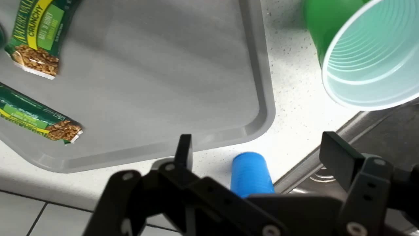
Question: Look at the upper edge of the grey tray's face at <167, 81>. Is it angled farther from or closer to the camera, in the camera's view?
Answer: closer to the camera

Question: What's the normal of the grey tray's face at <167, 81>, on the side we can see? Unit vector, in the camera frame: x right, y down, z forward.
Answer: (-0.02, 0.66, -0.75)

